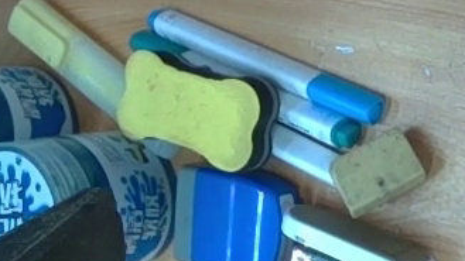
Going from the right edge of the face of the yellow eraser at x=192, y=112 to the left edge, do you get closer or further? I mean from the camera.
Further
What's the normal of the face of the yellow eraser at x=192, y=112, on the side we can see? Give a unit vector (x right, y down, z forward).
(-0.59, 0.02, -0.81)
